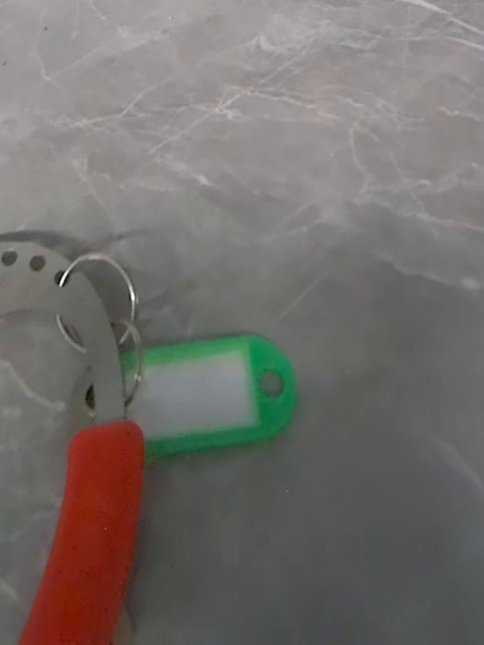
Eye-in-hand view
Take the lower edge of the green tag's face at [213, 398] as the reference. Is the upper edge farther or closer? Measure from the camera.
Farther
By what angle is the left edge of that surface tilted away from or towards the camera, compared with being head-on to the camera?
Towards by 1°
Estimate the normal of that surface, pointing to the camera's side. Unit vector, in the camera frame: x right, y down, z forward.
x=0.06, y=-0.29, z=-0.96
